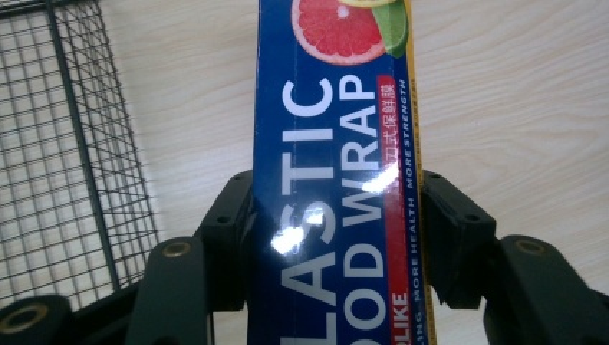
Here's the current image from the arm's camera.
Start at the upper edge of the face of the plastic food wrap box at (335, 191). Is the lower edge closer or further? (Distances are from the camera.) Closer.
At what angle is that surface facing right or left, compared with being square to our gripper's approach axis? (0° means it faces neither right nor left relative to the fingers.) 3 degrees left.
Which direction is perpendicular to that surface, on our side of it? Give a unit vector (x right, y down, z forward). (-0.05, -0.21, -0.98)
